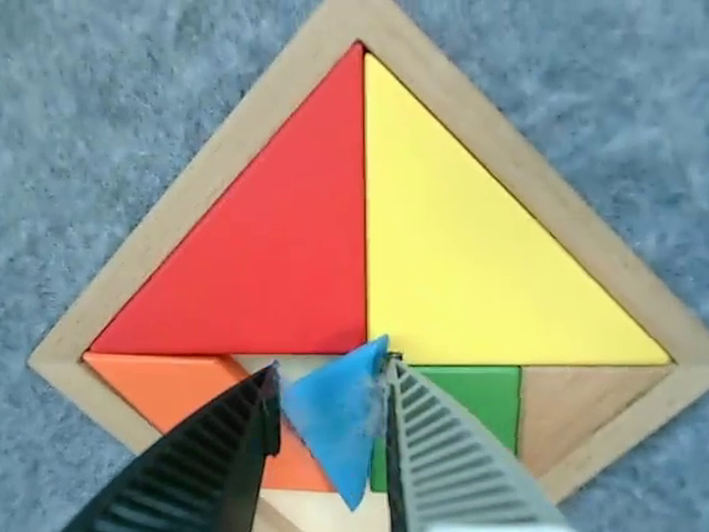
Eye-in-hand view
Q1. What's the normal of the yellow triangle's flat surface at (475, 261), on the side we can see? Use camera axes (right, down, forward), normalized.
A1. (-0.02, 0.20, -0.98)

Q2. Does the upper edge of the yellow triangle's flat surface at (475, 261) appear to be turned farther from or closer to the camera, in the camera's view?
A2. closer

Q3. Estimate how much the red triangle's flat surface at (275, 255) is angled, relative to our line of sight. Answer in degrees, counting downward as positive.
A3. 12

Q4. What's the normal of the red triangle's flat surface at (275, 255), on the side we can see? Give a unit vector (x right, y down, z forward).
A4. (-0.04, 0.22, -0.98)

